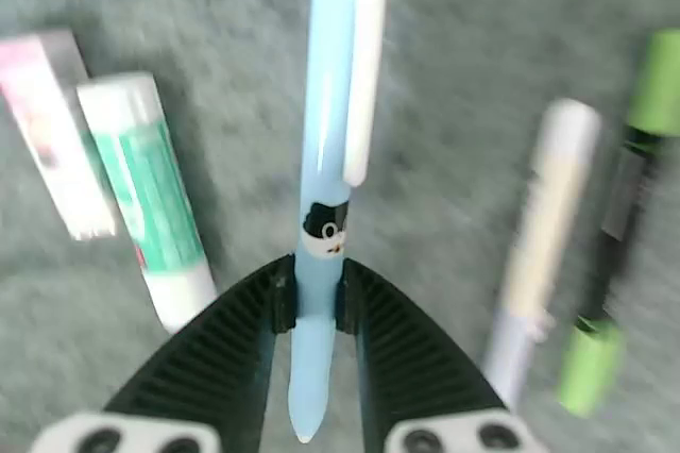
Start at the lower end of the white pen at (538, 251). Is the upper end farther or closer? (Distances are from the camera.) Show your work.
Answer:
Ends: upper (577, 100); lower (499, 404)
Axis, lower to upper (right, down, forward): (0.01, -0.84, -0.54)
Result: Closer.
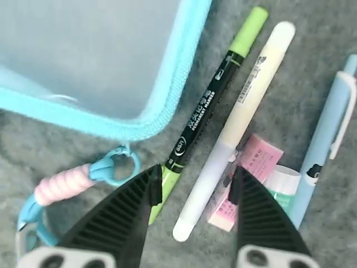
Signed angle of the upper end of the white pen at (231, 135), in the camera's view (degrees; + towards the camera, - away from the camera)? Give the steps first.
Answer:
Ends: upper (289, 22); lower (177, 240)
Axis, lower to upper (right, down, forward): (0.42, -0.89, -0.19)
Result: 7
